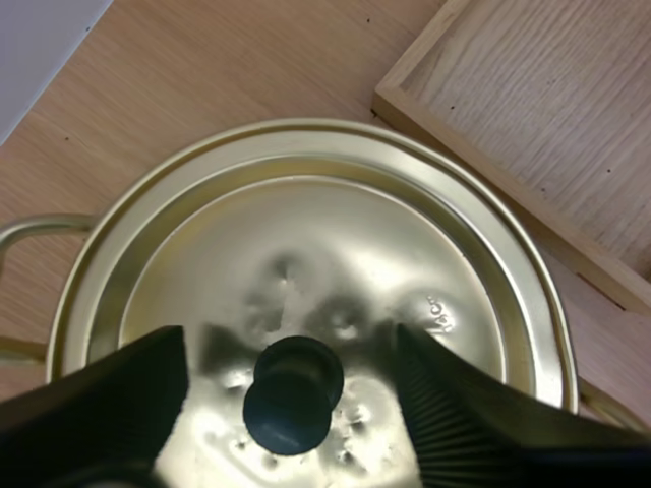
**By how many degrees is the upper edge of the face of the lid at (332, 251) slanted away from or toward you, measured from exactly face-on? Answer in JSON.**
{"direction": "away", "degrees": 5}

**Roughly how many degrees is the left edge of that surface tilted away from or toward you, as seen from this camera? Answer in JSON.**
{"direction": "away", "degrees": 3}

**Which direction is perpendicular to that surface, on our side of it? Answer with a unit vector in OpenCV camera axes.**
x=-0.07, y=-0.11, z=-0.99

